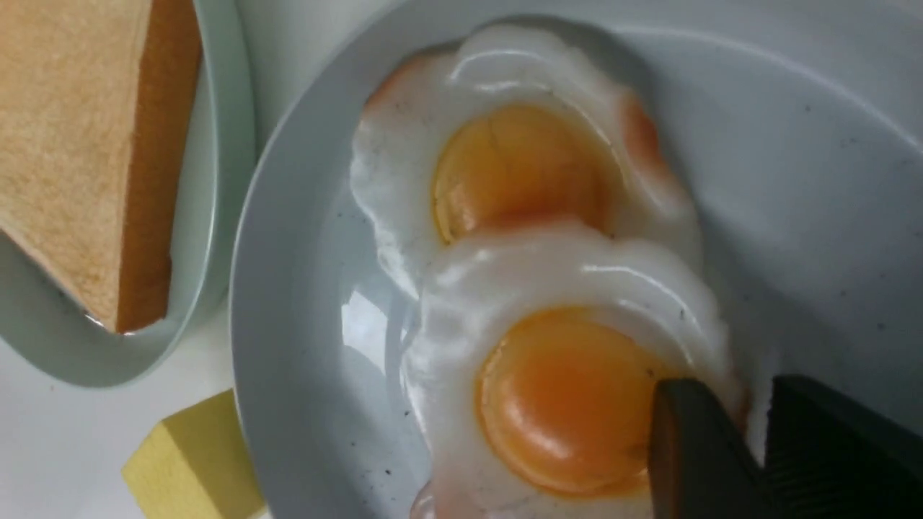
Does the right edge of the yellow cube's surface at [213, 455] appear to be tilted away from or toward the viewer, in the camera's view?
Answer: Away.
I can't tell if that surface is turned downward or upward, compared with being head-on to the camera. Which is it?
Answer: Up.
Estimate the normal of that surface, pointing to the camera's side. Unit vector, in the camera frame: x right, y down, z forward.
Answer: (0.47, -0.51, -0.72)
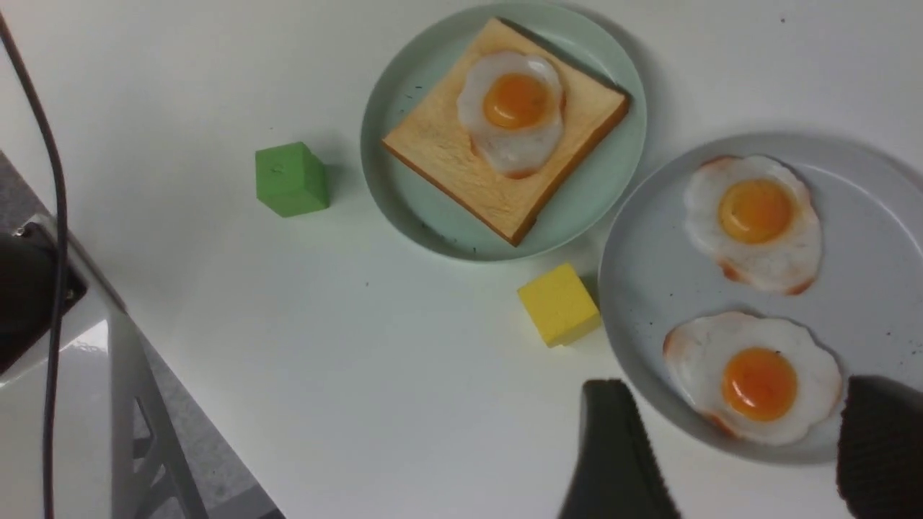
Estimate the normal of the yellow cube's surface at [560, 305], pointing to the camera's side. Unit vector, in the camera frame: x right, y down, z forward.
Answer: (-0.26, -0.30, -0.92)
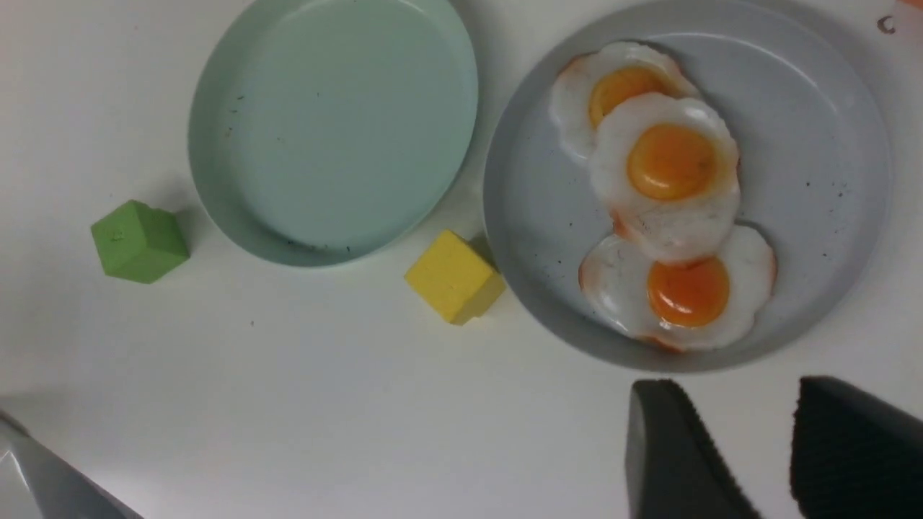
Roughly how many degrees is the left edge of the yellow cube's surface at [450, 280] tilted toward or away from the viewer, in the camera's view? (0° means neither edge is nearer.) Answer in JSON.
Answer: {"direction": "away", "degrees": 20}
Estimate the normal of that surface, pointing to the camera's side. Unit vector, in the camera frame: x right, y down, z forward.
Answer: (-0.32, -0.17, -0.93)
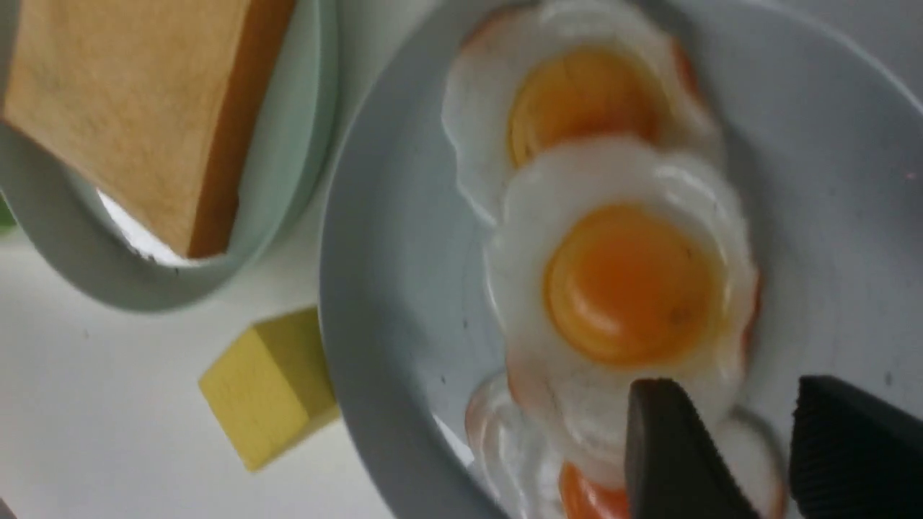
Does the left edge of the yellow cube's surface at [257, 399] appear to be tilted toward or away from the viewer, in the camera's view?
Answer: Away.
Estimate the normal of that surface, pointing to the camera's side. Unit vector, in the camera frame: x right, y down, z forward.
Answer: (-0.46, 0.12, -0.88)
